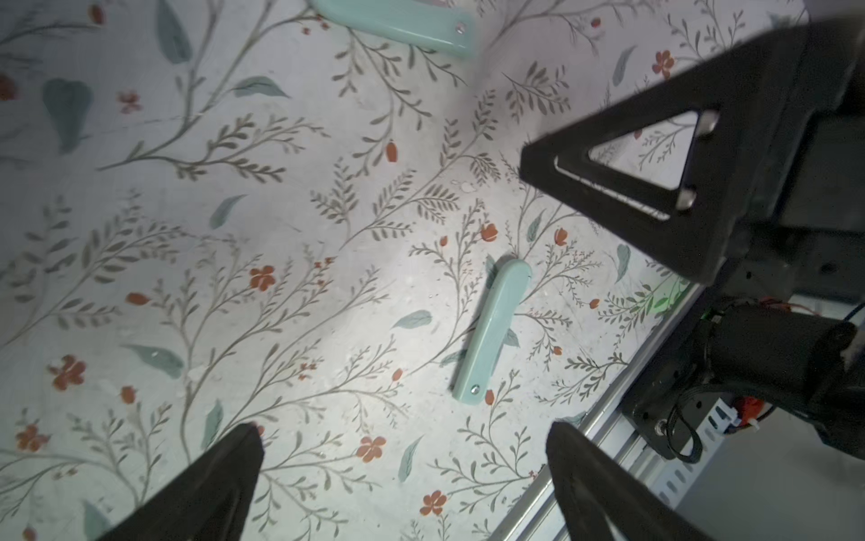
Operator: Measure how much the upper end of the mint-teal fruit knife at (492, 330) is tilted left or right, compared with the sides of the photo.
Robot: 21° right
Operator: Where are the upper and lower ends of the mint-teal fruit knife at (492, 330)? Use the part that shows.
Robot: (518, 258) and (464, 403)
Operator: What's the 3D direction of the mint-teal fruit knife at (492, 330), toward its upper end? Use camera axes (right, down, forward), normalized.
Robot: (0.37, -0.93, 0.00)
